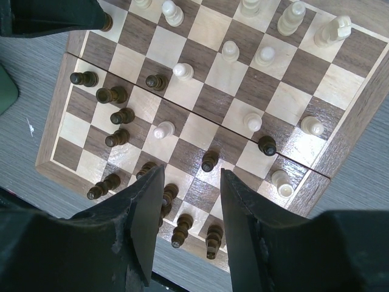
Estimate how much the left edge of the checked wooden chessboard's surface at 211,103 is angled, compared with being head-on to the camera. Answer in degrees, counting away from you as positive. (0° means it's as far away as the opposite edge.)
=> 6
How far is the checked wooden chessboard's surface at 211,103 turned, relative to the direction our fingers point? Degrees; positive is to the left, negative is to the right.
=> 13
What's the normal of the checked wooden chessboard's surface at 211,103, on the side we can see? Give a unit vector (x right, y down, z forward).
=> [-0.18, 0.22, -0.96]
